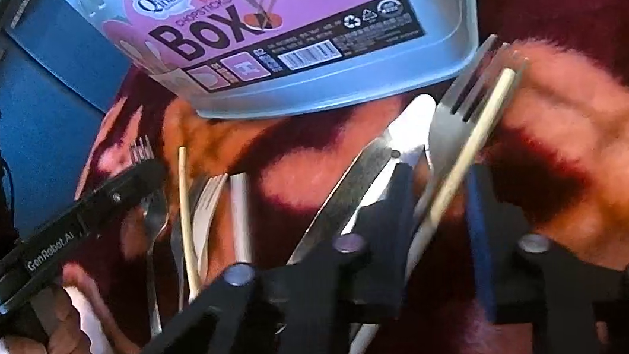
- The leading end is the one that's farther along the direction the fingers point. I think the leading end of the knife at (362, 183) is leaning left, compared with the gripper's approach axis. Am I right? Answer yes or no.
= No.
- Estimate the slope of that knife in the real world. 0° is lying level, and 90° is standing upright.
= 5°.
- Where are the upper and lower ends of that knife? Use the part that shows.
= (435, 100) and (288, 264)
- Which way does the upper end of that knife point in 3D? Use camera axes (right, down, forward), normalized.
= (0.68, -0.73, -0.07)
